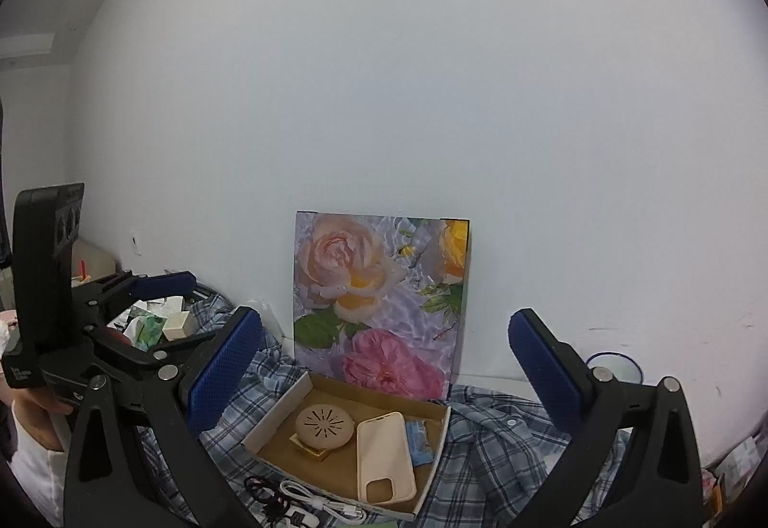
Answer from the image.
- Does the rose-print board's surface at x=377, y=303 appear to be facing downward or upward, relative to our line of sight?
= down
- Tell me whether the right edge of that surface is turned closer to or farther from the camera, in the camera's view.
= closer
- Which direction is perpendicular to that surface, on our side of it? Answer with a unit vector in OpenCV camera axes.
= x=-0.39, y=0.11, z=-0.92
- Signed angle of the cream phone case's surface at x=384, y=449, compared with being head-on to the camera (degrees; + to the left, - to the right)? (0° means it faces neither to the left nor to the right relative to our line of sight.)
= 26
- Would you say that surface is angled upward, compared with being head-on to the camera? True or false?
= true
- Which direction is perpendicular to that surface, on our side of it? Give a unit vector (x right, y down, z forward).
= x=-0.41, y=-0.82, z=-0.41
